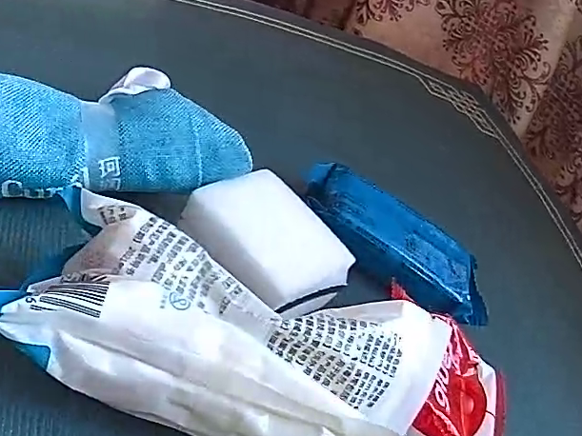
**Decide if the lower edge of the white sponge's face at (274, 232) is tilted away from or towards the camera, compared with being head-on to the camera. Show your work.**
Normal (right, down, forward): [0.44, -0.68, -0.59]
Result: Towards.

